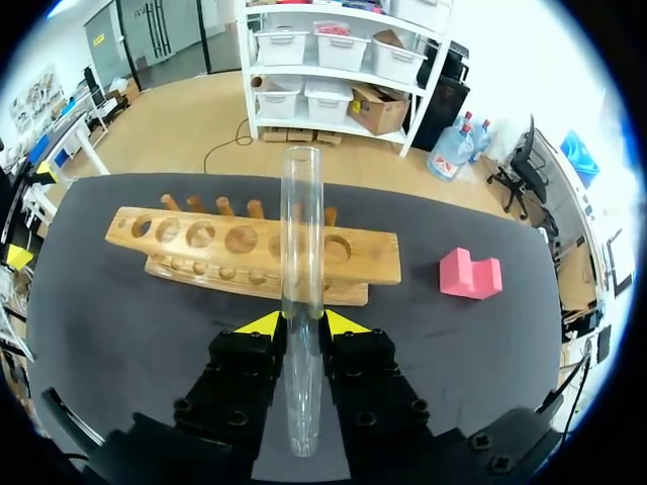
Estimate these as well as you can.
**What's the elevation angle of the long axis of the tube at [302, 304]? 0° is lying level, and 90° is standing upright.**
23 degrees

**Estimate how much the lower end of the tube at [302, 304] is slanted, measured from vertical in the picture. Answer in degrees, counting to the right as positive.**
0

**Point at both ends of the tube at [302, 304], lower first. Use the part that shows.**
[304, 456] and [303, 147]

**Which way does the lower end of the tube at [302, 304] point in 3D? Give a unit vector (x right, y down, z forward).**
[0.00, 1.00, -0.07]

